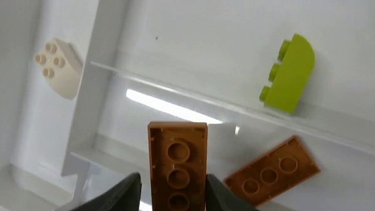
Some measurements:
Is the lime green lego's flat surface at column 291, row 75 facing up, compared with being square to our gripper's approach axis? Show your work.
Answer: Normal (right, down, forward): x=-0.29, y=-0.04, z=-0.96
Fingers: x=-0.01, y=-0.64, z=0.76
Result: Yes.
